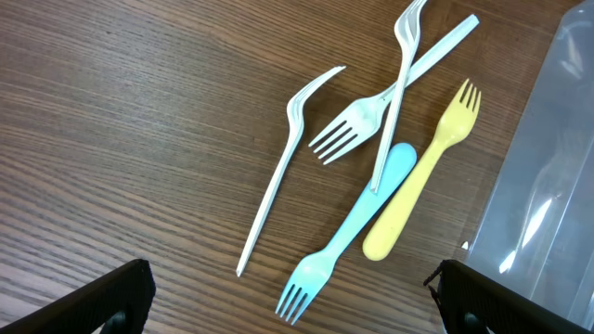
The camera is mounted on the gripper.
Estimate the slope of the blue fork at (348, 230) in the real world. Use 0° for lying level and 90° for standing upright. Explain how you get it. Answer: Ends: lower (279, 315); upper (415, 148)
Axis, upper to lower (right, down, forward): (-0.64, 0.77, -0.03)
Up: (0.11, 0.02, -0.99)
Result: 1 degree
